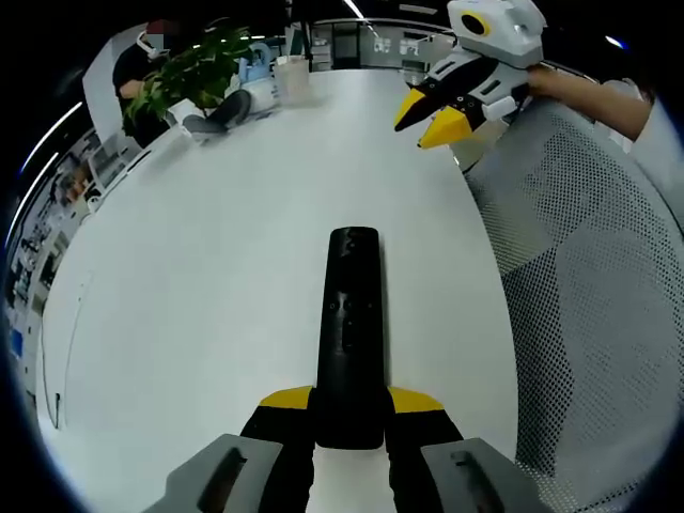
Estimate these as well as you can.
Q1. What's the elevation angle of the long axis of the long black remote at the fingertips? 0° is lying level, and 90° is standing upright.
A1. 1°

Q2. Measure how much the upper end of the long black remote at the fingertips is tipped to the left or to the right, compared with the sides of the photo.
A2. Right by 1°

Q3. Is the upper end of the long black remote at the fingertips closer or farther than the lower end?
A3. Farther

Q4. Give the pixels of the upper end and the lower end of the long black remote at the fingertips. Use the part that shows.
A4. [355, 227] and [349, 448]

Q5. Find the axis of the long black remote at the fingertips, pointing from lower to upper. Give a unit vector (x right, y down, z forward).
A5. x=0.05, y=-0.82, z=0.57

